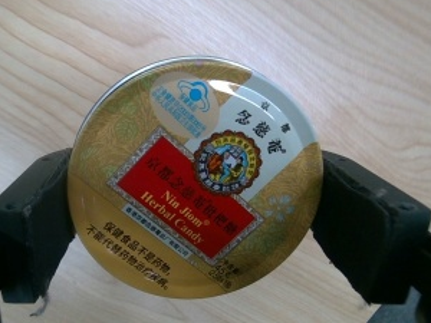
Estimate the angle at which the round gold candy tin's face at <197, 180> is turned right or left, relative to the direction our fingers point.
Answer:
3 degrees right
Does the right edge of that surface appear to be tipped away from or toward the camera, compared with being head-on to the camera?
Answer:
Away
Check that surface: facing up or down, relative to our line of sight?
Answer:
Down
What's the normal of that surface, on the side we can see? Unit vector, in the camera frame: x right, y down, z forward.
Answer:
x=0.20, y=0.31, z=-0.93
